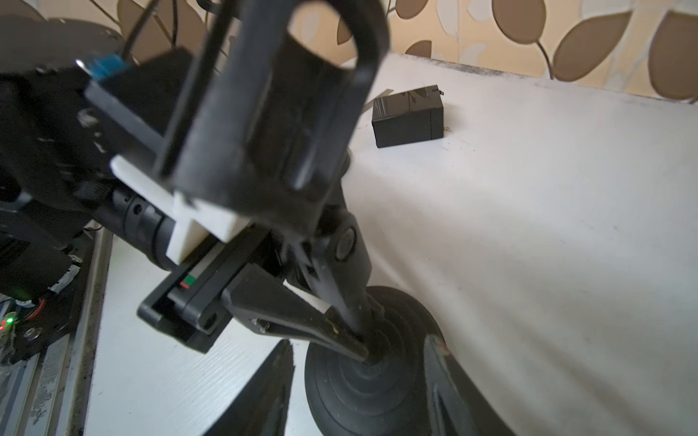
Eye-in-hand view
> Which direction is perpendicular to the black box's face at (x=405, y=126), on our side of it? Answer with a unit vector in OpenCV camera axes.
x=-0.12, y=0.66, z=-0.74
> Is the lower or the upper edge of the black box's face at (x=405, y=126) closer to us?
The upper edge
